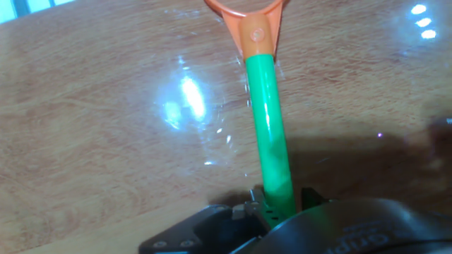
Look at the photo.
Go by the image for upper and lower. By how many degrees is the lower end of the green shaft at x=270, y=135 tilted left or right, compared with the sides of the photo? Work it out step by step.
Ends: lower x=284, y=218; upper x=257, y=55
Result: right by 9°
